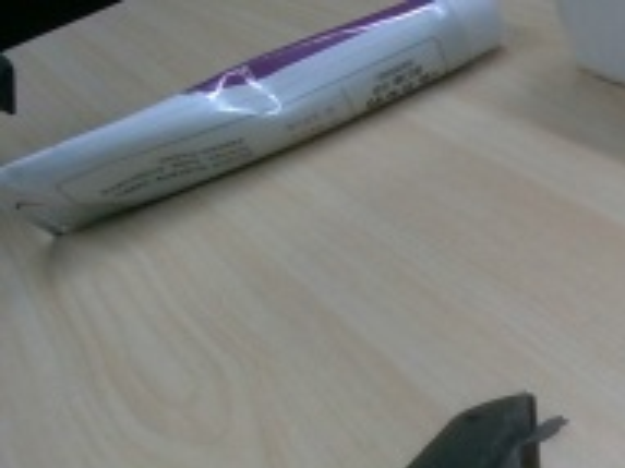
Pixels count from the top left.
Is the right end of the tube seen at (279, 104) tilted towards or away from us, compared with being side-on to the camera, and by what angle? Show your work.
Ends: right (504, 20); left (2, 205)
Axis, left to right (right, down, forward): x=0.89, y=-0.46, z=0.00
Result: away by 3 deg
